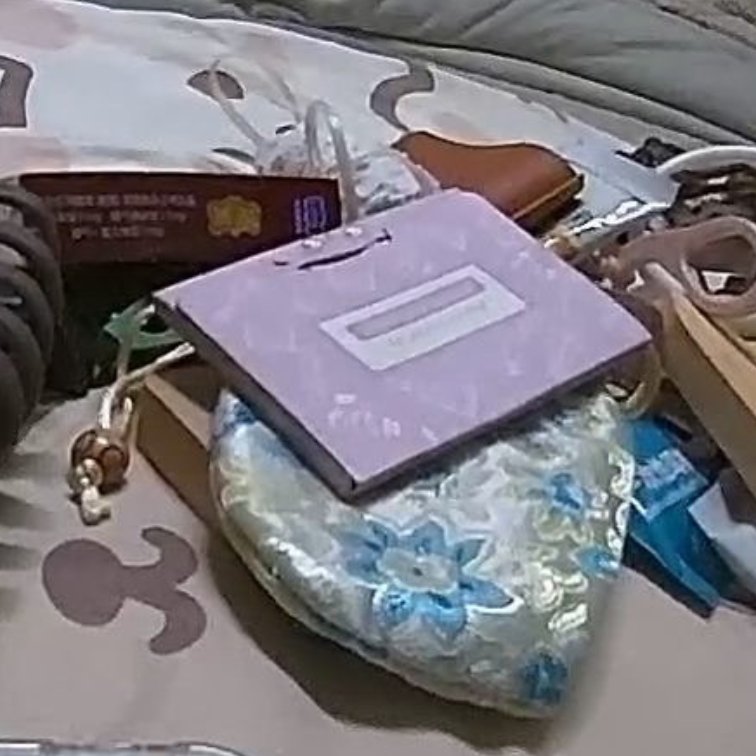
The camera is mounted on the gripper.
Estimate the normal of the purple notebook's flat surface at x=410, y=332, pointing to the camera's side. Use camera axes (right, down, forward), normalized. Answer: (0.17, -0.75, -0.64)
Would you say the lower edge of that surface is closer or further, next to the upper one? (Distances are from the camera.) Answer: closer
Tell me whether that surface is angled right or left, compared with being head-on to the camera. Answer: right
